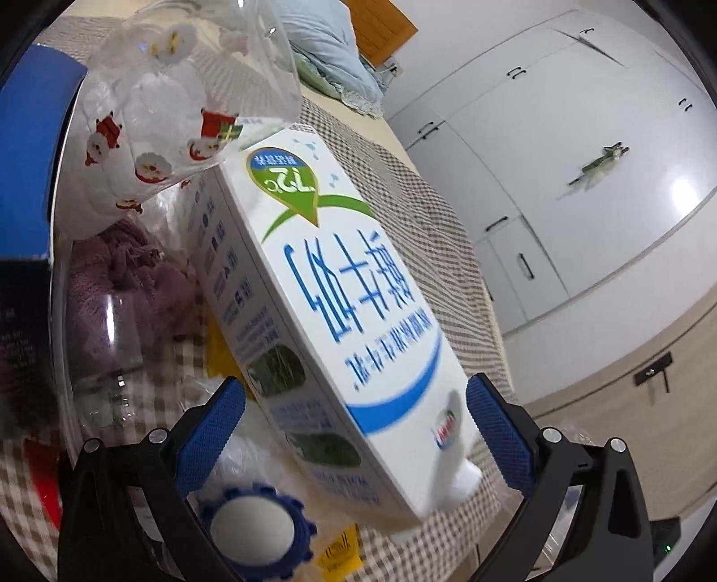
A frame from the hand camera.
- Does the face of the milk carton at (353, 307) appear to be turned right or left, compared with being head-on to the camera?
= Right
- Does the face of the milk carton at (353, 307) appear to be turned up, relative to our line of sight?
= Yes
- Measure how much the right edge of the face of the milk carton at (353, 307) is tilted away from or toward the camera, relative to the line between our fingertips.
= 36° away
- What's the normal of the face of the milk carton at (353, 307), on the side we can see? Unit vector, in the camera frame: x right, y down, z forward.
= x=0.60, y=-0.43, z=-0.67
